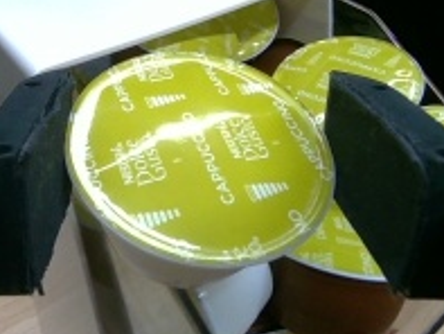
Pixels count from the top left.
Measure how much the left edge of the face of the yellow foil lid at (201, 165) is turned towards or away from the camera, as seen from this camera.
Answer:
11 degrees towards
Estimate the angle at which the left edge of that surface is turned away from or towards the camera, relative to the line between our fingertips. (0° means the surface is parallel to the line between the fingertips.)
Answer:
5 degrees towards
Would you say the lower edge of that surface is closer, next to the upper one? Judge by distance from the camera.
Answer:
Yep
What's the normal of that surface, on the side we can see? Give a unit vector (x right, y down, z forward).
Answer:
x=0.19, y=-0.55, z=-0.81
